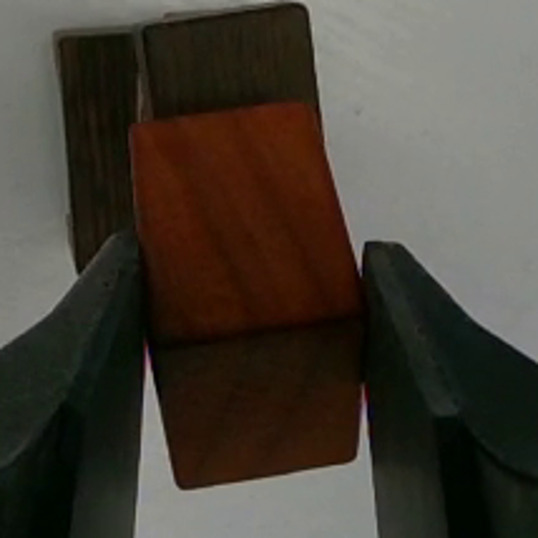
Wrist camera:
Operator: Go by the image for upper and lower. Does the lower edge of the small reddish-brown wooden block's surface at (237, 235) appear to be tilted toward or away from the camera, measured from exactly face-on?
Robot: Toward
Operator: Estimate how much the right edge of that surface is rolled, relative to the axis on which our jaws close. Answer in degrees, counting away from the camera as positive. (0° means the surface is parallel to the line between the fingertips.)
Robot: 3
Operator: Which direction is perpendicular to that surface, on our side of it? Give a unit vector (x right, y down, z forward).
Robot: (0.05, -0.39, -0.92)
